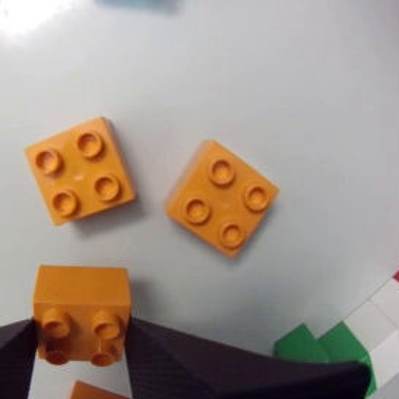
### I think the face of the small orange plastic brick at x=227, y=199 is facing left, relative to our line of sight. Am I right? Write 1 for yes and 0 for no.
0

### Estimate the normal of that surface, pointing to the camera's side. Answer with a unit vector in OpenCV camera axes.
x=0.18, y=0.19, z=-0.96

